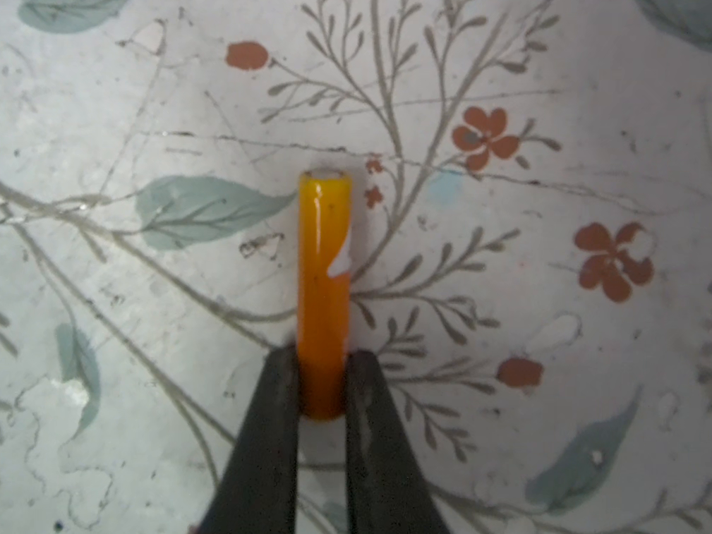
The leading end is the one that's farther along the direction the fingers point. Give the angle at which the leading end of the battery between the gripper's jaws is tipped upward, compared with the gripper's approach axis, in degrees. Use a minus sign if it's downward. 68
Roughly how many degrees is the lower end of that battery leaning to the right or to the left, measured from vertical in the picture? 0°
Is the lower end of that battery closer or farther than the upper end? Farther
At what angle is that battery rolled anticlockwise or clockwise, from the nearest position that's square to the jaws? 0°
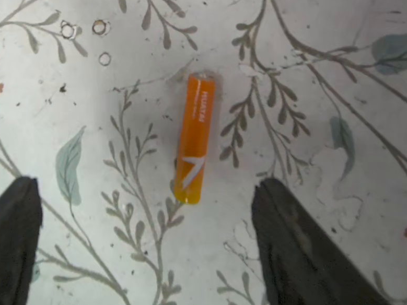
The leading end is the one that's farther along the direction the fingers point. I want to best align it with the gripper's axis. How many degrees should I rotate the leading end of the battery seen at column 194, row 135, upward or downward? Turn it downward by 62°
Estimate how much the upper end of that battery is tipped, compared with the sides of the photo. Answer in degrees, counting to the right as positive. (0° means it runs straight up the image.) 7
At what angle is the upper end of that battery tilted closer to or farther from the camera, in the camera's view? Closer to the camera by 18°
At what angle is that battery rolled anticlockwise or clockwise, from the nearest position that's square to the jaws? Clockwise by 9°
